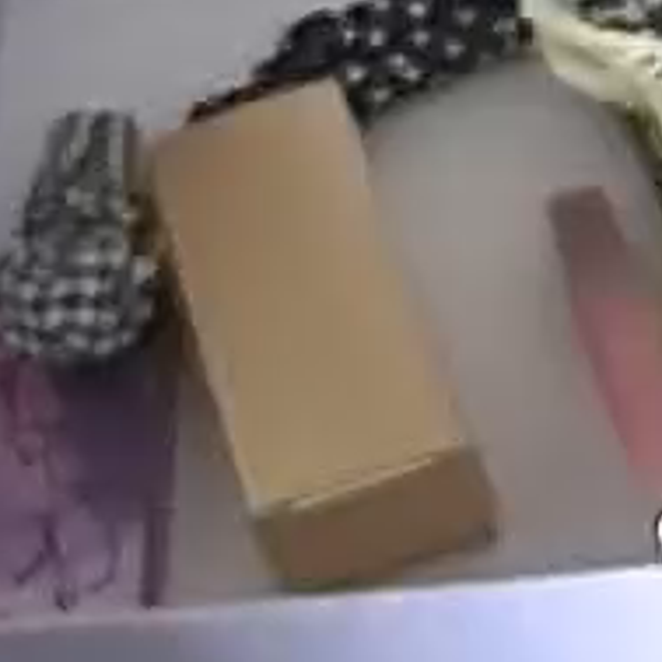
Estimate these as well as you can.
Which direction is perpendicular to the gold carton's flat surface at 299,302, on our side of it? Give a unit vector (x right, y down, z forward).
x=-0.19, y=-0.56, z=-0.80
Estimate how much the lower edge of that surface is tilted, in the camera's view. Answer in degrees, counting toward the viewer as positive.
36
